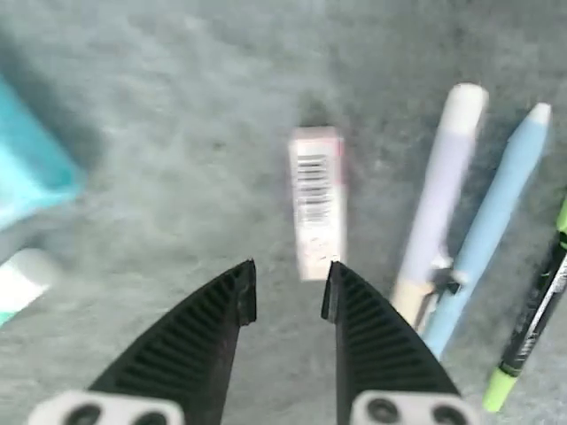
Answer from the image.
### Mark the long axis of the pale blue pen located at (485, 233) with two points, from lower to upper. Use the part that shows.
(430, 353) and (546, 103)

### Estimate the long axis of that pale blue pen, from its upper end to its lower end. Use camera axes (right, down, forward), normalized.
[-0.16, 0.87, 0.46]

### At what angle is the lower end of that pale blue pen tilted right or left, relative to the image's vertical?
25° left

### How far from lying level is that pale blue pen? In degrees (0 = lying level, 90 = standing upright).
1°

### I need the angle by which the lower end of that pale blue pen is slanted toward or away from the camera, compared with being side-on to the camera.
24° away

